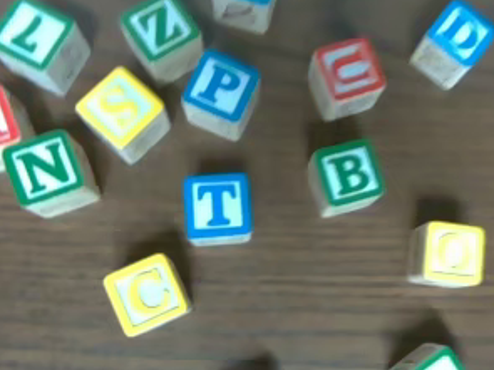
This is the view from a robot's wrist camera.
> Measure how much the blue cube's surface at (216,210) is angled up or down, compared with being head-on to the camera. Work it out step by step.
Normal (right, down, forward): (-0.01, -0.22, -0.98)
Result: 10 deg up
